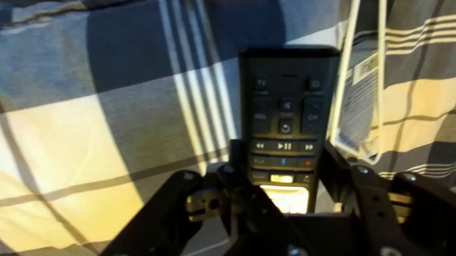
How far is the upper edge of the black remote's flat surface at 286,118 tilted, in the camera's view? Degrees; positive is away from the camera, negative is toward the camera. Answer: -20
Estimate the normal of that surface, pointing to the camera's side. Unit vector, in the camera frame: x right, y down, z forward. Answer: (-0.11, 0.38, -0.92)
